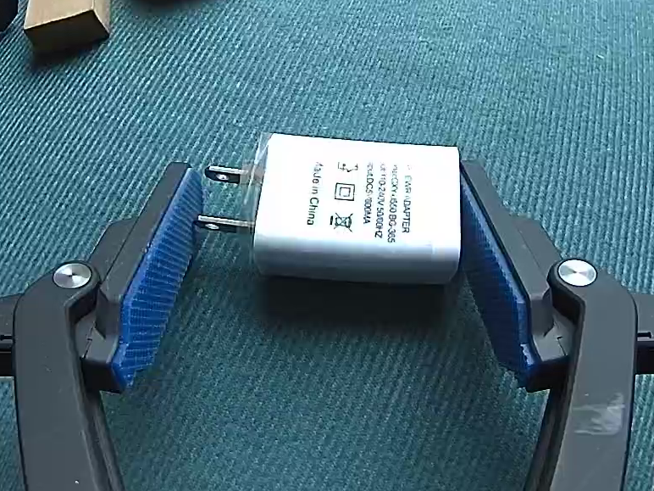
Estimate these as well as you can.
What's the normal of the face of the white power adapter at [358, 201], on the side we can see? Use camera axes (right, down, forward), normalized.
[0.01, -0.24, -0.97]

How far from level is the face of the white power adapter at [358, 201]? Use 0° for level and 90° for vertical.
6°

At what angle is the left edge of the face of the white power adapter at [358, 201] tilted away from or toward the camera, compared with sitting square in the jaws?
1° toward

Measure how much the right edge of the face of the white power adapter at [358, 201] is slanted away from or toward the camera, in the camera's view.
4° away

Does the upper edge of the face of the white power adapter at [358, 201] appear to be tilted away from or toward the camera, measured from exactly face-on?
away

